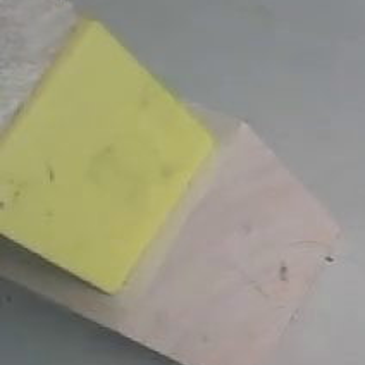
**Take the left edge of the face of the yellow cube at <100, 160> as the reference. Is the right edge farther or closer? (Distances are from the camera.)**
farther

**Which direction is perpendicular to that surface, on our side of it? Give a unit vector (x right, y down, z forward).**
[0.69, 0.26, -0.67]

